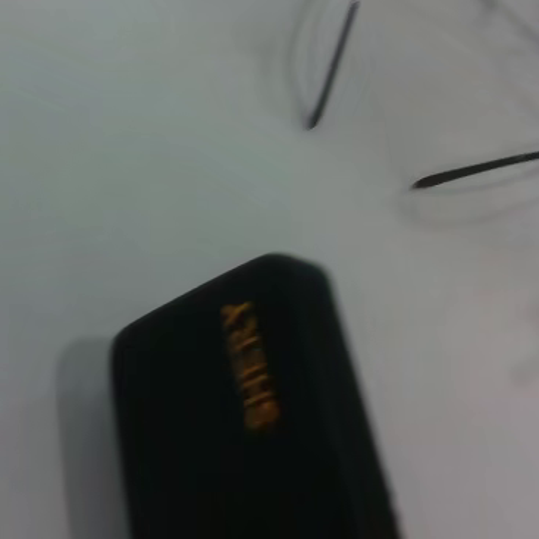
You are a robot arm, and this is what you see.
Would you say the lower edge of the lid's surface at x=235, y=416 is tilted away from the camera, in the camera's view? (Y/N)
N
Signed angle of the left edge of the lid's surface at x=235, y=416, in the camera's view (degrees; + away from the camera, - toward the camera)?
45
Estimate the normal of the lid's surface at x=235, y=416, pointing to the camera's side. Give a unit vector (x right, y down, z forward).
(-0.68, -0.21, -0.71)
